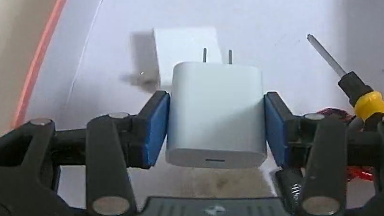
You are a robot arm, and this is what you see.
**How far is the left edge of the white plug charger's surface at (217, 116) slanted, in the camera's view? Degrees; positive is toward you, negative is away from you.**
6

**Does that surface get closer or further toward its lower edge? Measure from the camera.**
closer

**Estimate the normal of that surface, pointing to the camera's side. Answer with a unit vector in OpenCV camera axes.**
x=0.04, y=-0.38, z=-0.93

